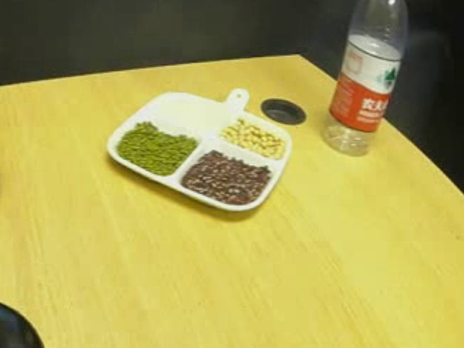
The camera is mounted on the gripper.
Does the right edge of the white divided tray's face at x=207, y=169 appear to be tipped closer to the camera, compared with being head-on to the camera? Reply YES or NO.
NO
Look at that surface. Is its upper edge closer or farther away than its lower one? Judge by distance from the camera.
Farther away.
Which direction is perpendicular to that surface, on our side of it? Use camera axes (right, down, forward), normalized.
x=0.19, y=-0.75, z=-0.63
